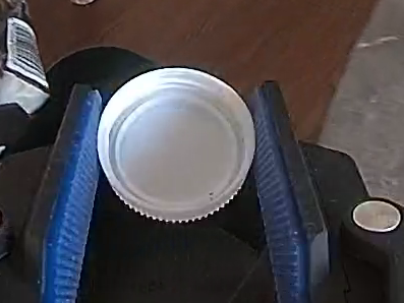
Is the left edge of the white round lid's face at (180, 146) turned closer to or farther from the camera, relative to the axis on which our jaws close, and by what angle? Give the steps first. Normal (right, down, forward): x=-0.07, y=-0.18, z=-0.98
Line between the fingertips: x=1.00, y=-0.01, z=0.05
Result: 6° farther from the camera.
